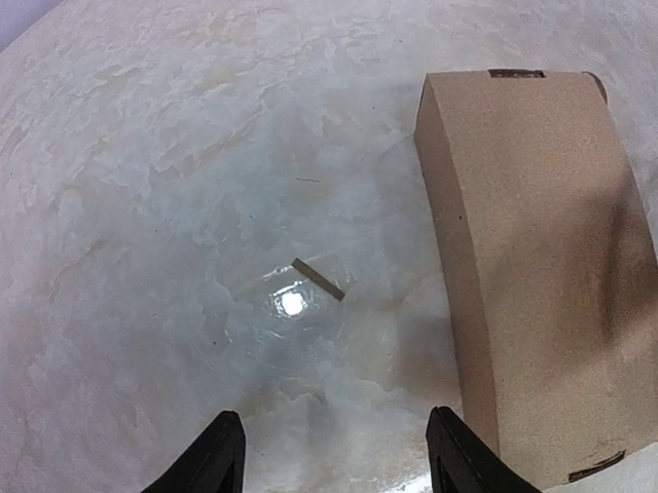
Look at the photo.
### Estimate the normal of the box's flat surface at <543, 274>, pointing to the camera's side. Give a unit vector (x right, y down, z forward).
(-0.10, -0.23, -0.97)

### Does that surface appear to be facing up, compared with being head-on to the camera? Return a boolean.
True

